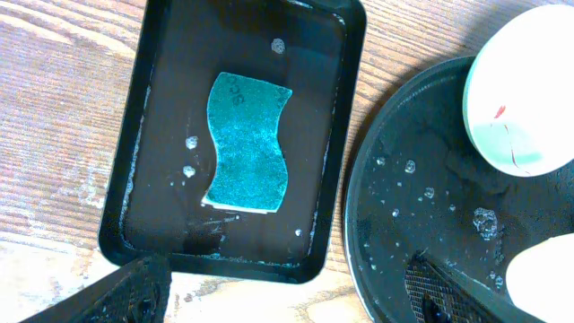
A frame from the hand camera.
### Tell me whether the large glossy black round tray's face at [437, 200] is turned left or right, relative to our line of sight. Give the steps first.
Normal (right, down, forward): x=0.22, y=0.00, z=-0.97
Result: Right.

